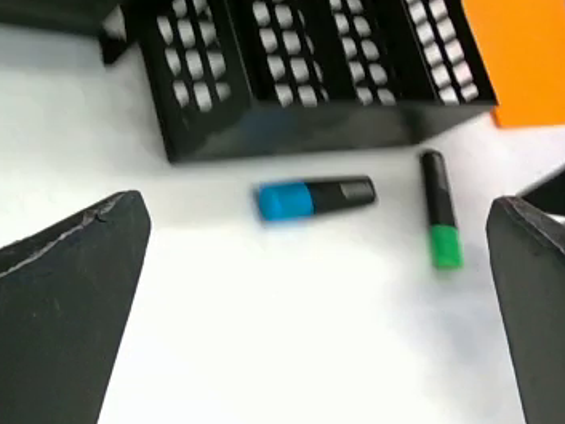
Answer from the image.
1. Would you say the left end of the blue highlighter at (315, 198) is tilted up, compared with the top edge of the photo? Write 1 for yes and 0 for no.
0
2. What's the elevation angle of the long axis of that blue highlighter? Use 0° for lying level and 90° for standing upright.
1 degree.
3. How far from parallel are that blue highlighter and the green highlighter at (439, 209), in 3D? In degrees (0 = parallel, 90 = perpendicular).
74 degrees.
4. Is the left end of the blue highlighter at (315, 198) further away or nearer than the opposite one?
Nearer.
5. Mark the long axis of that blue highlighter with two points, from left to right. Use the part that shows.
(254, 207) and (374, 190)
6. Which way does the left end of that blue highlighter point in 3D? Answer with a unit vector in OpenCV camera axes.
x=-0.76, y=0.12, z=-0.64
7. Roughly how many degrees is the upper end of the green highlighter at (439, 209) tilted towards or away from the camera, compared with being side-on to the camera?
Away from the camera by 18 degrees.
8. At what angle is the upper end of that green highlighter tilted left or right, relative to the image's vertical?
Left by 9 degrees.
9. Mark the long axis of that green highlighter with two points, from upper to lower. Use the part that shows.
(430, 149) and (449, 270)
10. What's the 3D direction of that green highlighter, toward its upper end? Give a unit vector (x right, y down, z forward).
x=-0.06, y=-0.94, z=0.32
